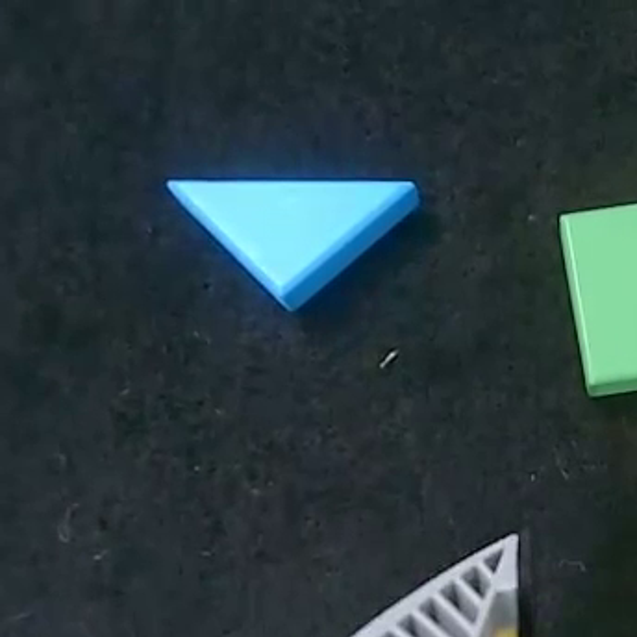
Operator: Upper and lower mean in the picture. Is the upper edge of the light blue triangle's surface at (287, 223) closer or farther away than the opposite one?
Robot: farther away
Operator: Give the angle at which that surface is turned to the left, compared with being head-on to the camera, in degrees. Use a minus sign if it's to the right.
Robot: 19
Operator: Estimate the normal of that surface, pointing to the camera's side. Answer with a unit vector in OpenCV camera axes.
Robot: [-0.26, -0.40, -0.88]
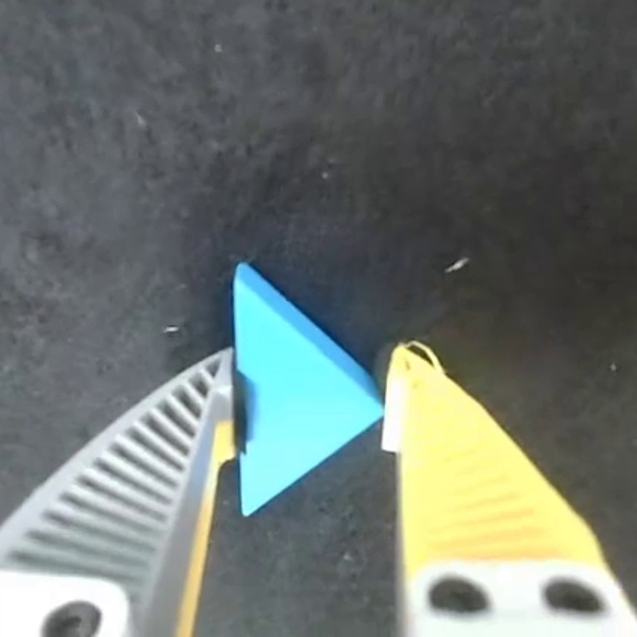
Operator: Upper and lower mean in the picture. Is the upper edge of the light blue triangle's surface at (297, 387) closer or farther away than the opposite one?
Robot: closer
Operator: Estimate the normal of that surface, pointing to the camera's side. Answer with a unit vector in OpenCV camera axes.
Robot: [-0.01, 0.40, -0.92]
